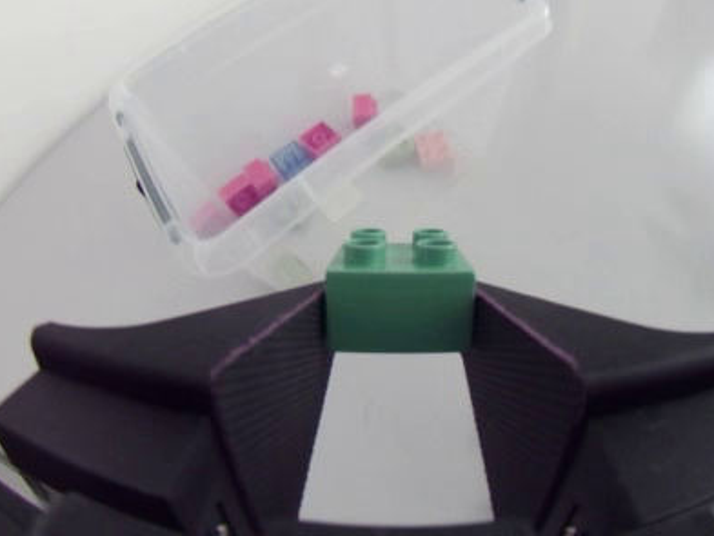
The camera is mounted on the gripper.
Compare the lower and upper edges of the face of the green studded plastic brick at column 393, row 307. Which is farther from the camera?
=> lower
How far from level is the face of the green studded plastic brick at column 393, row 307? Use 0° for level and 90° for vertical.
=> 39 deg
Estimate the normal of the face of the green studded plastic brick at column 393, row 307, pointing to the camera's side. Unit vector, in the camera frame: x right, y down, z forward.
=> (-0.10, 0.31, -0.94)
